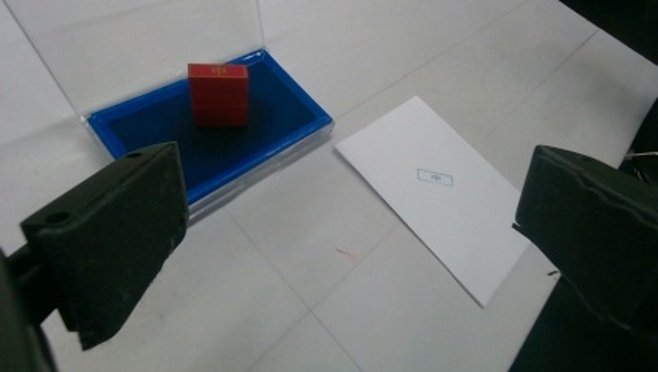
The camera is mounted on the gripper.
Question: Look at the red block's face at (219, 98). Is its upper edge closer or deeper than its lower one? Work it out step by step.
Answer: Normal (right, down, forward): [0.22, 0.83, -0.51]
Result: Closer.

